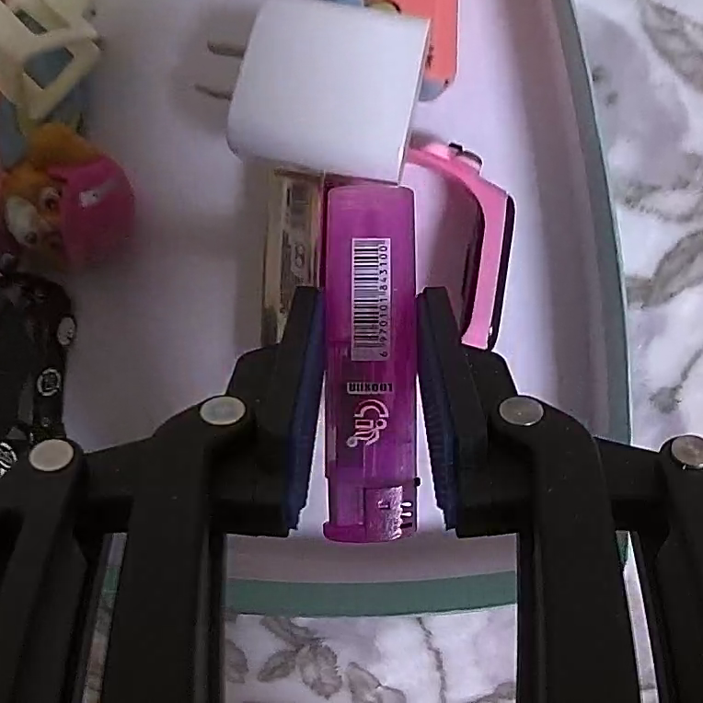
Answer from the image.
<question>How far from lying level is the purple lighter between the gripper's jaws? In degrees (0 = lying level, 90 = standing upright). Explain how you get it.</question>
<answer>Ends: lower (372, 542); upper (368, 182)
Axis, upper to lower (right, down, forward): (0.01, 1.00, 0.04)
Up: (-0.11, 0.11, -0.99)
Result: 4°.</answer>
